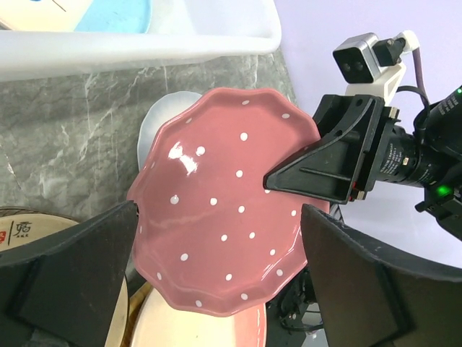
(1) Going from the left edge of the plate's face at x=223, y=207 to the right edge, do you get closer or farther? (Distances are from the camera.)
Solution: Farther.
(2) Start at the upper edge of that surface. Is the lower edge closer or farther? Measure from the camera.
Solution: Farther.
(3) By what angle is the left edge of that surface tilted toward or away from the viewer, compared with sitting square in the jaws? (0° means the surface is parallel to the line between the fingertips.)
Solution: Toward by 30°.
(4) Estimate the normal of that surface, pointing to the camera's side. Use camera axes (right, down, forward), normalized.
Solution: x=0.49, y=0.18, z=-0.85
